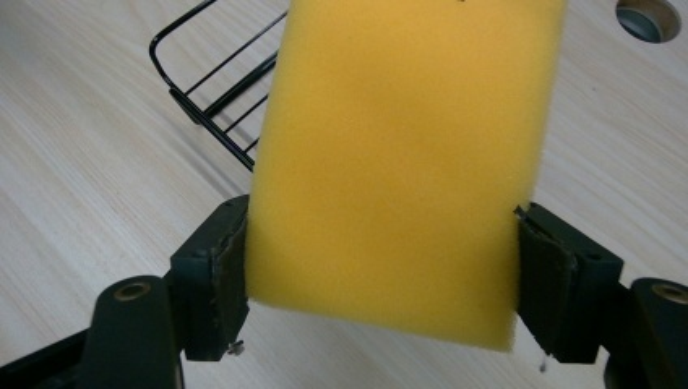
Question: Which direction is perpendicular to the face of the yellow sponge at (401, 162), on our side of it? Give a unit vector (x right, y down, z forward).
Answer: [-0.01, -0.03, -1.00]

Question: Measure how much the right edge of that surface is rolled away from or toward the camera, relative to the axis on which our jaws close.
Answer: 1 degree toward

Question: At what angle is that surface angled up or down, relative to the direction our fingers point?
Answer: 20 degrees up

